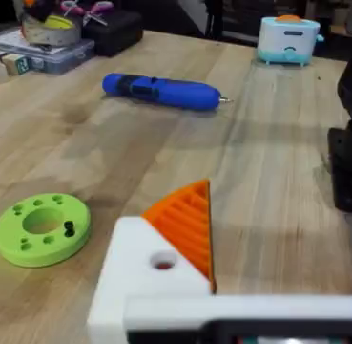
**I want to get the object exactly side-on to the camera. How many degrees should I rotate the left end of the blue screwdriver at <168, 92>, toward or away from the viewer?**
turn it 16 degrees toward the viewer

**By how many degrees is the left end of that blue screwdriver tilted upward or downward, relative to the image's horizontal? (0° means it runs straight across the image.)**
9 degrees upward

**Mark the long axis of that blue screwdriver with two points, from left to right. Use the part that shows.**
<103, 82> and <229, 101>

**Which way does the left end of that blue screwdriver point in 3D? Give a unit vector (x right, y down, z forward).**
(-0.96, -0.17, 0.22)

